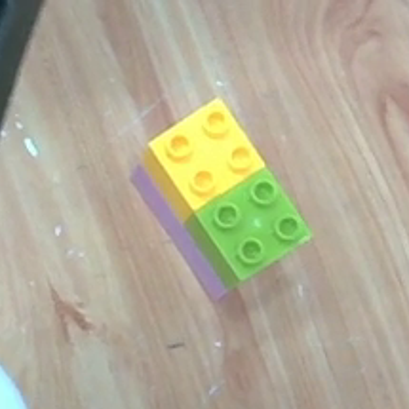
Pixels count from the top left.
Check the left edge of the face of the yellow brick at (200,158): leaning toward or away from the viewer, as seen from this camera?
toward the viewer
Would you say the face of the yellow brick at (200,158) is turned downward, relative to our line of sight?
no
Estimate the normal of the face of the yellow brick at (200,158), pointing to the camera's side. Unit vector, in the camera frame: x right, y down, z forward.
x=0.24, y=-0.28, z=-0.93
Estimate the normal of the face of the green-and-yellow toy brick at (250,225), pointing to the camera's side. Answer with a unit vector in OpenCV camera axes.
x=0.22, y=-0.28, z=-0.93
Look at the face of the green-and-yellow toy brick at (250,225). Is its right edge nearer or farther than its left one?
farther
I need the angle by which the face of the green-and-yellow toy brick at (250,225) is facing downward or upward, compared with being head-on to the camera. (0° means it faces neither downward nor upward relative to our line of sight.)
16 degrees upward
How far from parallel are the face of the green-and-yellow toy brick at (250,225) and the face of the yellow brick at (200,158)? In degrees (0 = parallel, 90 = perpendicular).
1 degree
